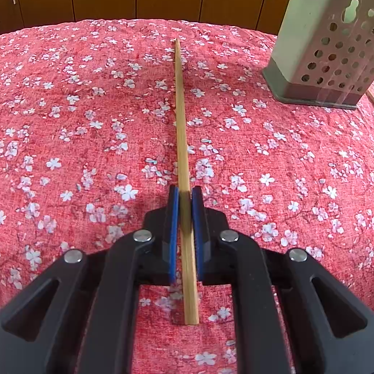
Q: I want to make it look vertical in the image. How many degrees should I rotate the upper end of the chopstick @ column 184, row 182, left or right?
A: turn it 3 degrees right
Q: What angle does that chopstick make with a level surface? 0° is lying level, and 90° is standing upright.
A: 0 degrees
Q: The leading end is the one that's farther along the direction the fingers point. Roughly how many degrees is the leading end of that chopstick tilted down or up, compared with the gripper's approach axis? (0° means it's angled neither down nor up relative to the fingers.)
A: 37 degrees up
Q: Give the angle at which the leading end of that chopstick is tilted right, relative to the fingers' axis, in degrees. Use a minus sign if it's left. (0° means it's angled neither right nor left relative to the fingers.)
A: -3
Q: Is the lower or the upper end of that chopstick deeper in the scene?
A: the upper end
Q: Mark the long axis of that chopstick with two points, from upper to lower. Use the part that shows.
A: column 176, row 37 and column 191, row 324
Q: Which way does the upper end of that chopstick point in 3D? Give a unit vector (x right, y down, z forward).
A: x=-0.05, y=-0.90, z=0.43
